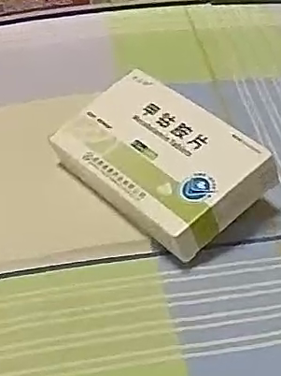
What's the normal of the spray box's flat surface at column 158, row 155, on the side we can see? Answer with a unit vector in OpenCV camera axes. x=-0.29, y=-0.60, z=-0.74
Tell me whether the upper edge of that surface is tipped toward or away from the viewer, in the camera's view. Away
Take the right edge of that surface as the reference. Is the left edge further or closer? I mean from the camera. Further
